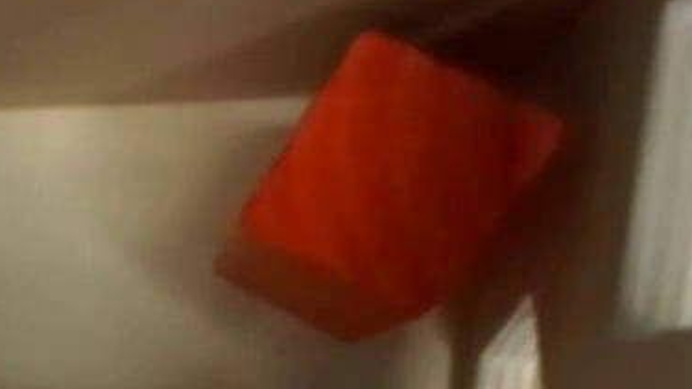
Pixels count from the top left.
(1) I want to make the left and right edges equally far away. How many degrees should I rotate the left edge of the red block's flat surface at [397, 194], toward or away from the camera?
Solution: Turn it 6 deg away from the camera
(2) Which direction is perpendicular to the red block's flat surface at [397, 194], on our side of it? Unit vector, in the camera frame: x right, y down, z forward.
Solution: (0.08, 0.01, -1.00)
